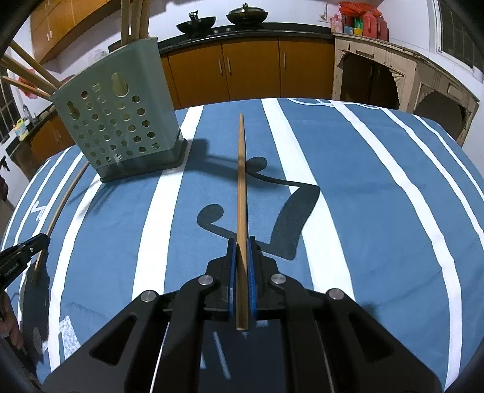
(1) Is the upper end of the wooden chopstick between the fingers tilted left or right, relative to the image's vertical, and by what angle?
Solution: 0°.
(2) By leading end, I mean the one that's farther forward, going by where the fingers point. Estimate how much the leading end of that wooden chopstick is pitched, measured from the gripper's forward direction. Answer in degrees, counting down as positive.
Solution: -34
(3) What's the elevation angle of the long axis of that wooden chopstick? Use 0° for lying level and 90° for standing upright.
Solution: 1°.
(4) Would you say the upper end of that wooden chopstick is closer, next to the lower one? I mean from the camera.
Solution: No.
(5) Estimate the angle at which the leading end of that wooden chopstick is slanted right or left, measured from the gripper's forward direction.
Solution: 0°.
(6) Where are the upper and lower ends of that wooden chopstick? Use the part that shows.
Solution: x=241, y=113 and x=242, y=330
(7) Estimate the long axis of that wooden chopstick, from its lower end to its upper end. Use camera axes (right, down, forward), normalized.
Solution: [0.00, -0.75, 0.66]
